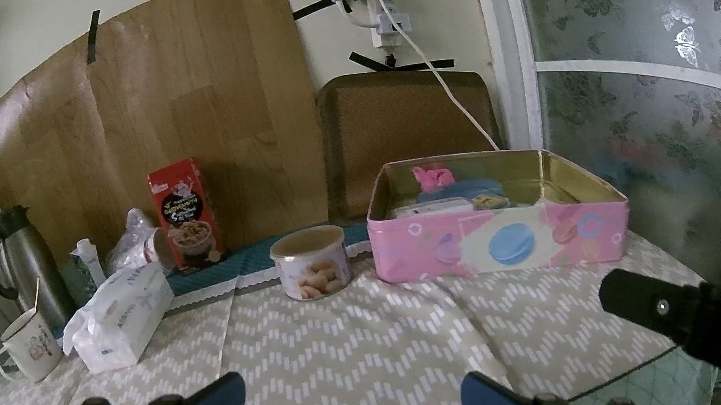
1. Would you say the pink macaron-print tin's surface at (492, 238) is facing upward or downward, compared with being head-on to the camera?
down
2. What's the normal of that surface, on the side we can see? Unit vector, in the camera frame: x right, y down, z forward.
x=-0.12, y=0.27, z=-0.96
